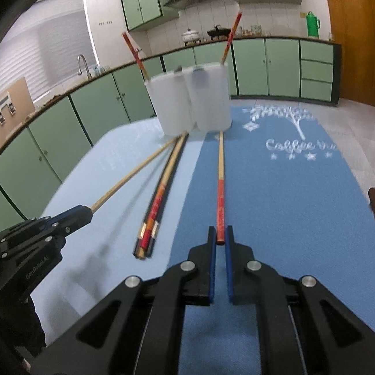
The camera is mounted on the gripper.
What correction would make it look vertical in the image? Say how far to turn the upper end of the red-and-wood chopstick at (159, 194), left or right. Turn it left by 20°
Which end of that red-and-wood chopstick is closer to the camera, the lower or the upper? Lower
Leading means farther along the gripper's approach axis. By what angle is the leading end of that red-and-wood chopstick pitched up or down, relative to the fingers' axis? Up by 32°
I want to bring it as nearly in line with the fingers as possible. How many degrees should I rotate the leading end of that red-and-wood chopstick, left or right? Turn it left by 4°
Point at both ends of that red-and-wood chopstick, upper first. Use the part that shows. (184, 132) and (139, 258)
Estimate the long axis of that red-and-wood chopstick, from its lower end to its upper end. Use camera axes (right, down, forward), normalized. x=0.18, y=-0.72, z=0.67
